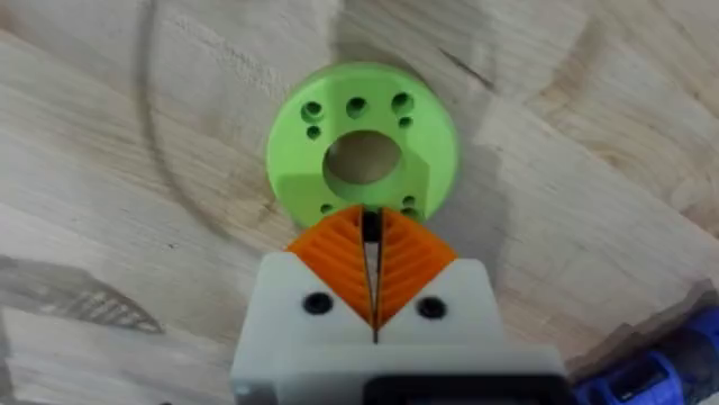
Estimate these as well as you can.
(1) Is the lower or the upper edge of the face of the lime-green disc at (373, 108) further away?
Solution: lower
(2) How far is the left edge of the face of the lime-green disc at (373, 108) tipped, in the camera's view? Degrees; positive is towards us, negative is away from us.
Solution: 3
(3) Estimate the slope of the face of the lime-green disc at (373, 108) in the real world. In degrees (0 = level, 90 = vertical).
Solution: 0°
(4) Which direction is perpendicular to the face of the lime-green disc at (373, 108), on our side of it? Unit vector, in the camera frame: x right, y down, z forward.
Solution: [0.02, 0.52, -0.85]
